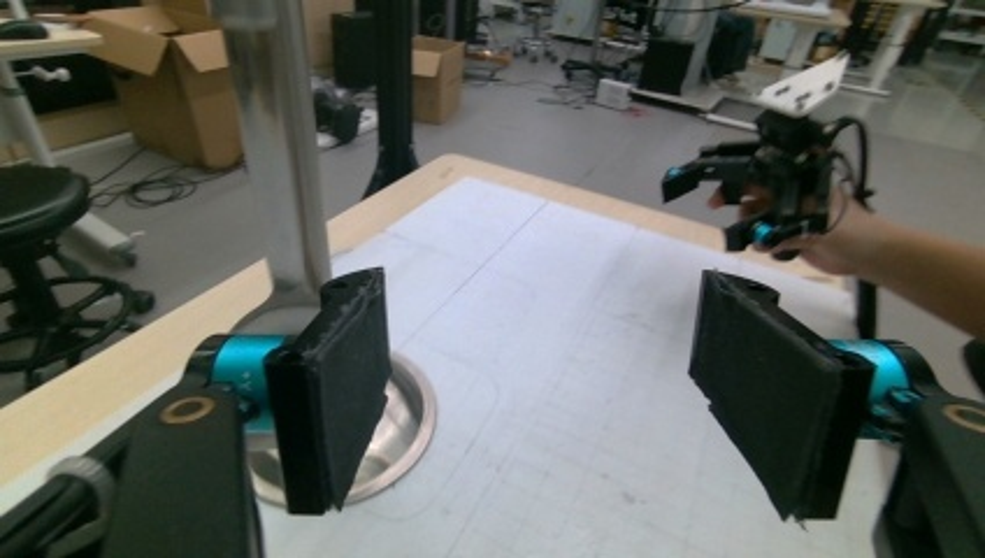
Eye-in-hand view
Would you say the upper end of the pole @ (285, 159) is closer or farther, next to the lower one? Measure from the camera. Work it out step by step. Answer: Ends: upper (257, 0); lower (309, 297)
Axis, lower to upper (right, down, forward): (0.07, -0.81, -0.59)
Result: closer
